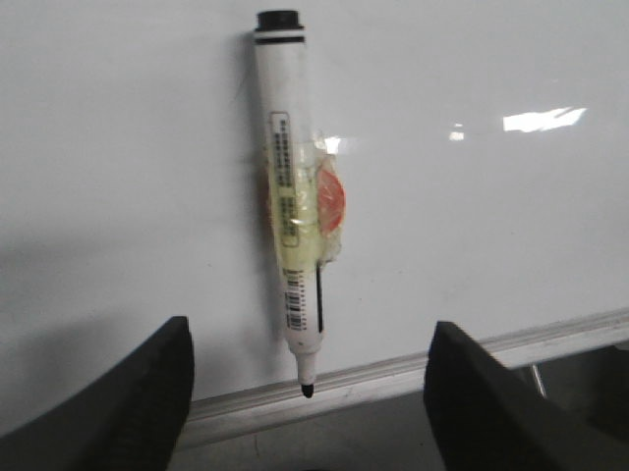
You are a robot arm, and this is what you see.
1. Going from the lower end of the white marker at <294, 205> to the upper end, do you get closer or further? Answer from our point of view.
Closer.
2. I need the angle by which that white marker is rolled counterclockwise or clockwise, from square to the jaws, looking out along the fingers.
6° counterclockwise.
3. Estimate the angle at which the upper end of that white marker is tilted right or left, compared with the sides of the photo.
5° left.
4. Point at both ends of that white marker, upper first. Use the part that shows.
<278, 10> and <309, 396>
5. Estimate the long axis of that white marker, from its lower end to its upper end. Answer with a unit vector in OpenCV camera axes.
[-0.06, -0.92, -0.38]
